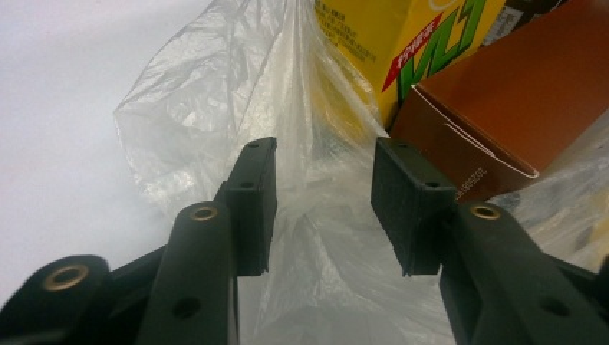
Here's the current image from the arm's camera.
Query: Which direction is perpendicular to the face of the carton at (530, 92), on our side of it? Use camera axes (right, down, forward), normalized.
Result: [0.07, -0.57, -0.82]
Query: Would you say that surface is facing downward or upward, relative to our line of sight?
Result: up
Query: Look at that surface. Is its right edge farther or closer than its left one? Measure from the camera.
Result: farther
